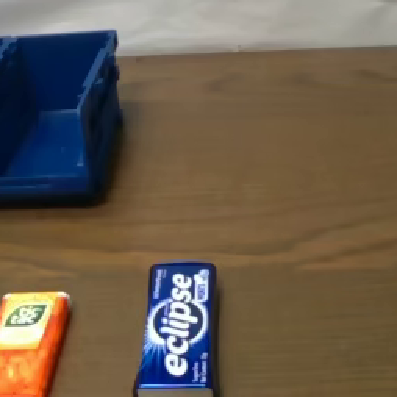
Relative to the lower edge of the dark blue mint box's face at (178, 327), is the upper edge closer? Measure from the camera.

nope

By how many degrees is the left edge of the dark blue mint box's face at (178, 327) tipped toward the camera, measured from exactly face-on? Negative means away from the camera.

-5

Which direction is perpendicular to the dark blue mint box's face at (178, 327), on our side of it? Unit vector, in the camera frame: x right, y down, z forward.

[-0.04, -0.76, -0.65]

